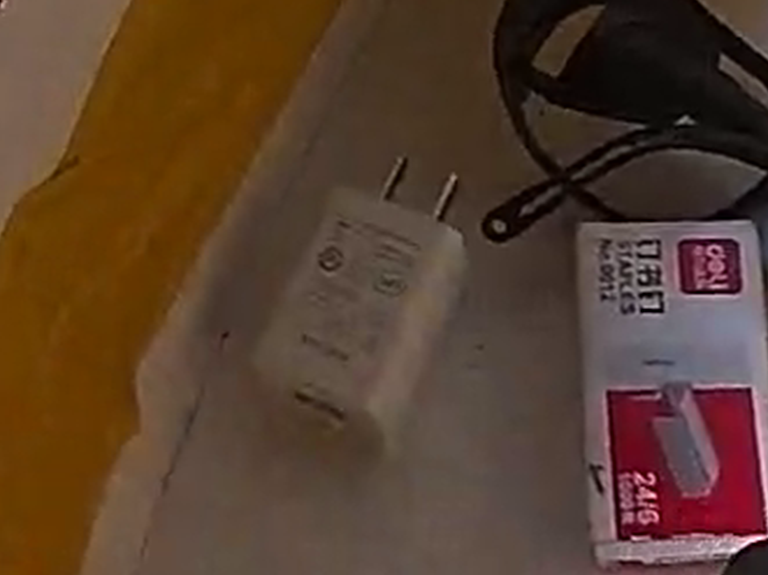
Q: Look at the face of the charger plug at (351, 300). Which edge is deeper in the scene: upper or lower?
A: The upper edge.
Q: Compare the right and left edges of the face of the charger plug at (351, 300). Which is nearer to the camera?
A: The right edge.
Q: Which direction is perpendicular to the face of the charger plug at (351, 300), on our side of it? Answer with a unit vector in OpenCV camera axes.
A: [-0.11, -0.42, -0.90]
